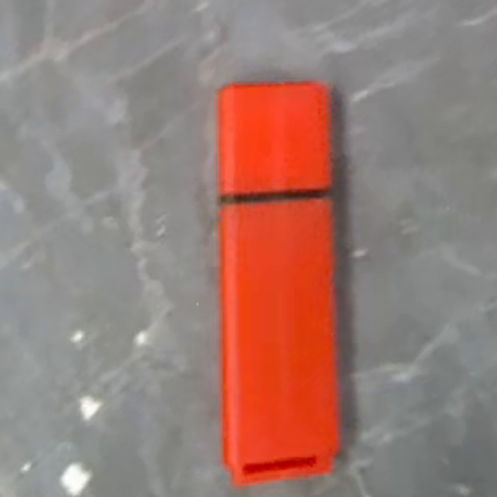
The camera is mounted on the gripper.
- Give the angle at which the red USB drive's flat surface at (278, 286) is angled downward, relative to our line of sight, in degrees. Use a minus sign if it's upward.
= 2
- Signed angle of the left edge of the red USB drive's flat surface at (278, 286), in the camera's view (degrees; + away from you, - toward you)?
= -7
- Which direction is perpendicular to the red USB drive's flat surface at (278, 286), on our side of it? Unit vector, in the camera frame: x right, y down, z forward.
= (0.10, 0.01, -1.00)
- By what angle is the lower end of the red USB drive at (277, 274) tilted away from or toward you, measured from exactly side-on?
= 2 deg away
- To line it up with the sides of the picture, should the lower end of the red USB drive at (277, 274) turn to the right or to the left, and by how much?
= turn it 2 deg left
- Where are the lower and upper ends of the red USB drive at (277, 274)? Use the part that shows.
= (285, 479) and (271, 83)
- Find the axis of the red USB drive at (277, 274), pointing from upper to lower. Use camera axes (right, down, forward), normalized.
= (0.06, 1.00, 0.01)
